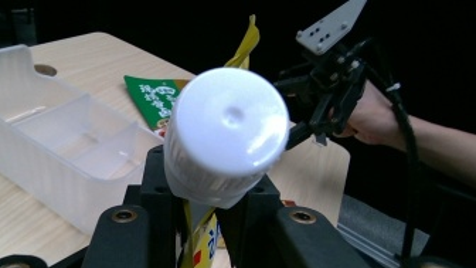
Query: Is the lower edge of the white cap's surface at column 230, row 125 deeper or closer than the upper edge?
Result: closer
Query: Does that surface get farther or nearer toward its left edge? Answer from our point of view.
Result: nearer
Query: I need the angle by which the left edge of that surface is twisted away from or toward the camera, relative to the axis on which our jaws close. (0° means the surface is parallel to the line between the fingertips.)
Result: 1° away
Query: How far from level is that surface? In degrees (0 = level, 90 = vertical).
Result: 38°
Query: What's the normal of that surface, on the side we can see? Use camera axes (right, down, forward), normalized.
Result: [0.18, -0.34, -0.92]
